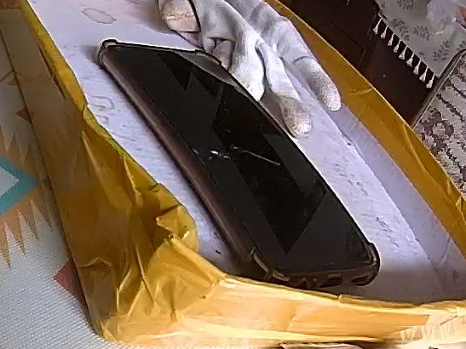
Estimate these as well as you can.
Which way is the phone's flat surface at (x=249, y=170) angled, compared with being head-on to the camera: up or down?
Up.
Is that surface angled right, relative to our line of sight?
Yes.
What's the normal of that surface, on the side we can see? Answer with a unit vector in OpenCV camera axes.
(0.43, -0.75, -0.50)
